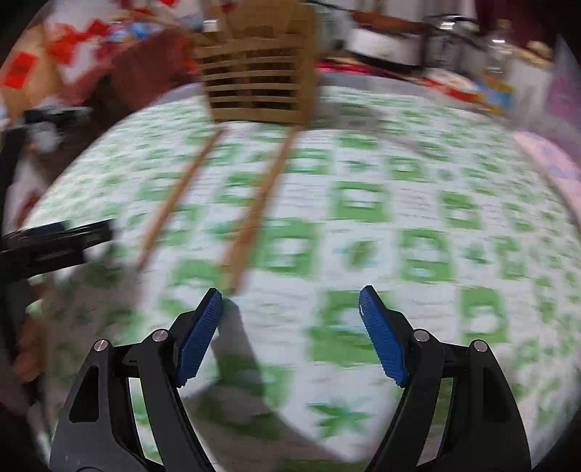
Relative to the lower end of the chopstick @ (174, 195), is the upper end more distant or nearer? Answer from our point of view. more distant
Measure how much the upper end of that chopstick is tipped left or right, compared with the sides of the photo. right by 32°
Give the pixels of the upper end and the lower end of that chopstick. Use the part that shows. (223, 128) and (135, 268)
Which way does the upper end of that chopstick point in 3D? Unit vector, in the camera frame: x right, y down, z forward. x=0.14, y=-0.80, z=0.58
